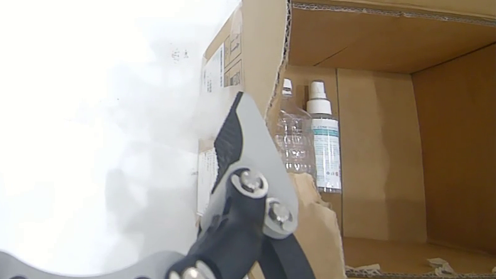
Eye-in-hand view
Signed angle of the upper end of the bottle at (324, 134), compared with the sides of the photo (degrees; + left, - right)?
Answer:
8
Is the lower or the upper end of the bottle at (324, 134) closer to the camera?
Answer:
lower
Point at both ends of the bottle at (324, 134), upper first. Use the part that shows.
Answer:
(315, 80) and (332, 192)
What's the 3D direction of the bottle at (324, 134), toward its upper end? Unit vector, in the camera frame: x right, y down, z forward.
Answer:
x=-0.02, y=-0.96, z=0.26
